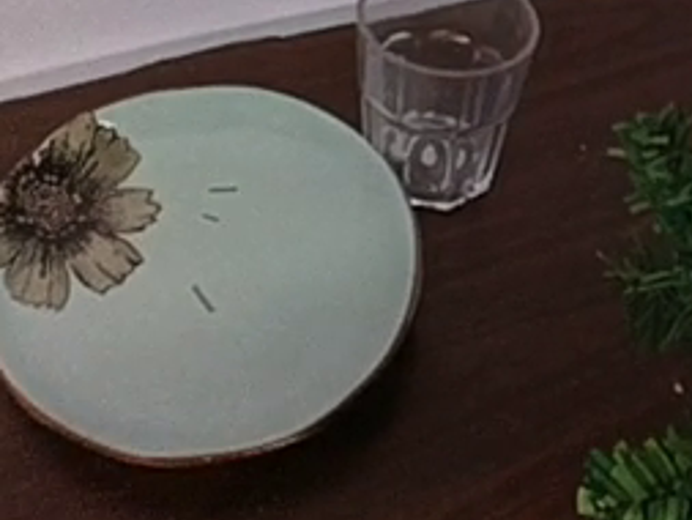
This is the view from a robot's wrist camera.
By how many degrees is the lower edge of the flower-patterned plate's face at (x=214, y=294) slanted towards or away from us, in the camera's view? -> Towards by 38°.
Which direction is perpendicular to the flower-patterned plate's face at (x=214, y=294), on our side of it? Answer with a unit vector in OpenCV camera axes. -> [-0.03, -0.64, -0.77]
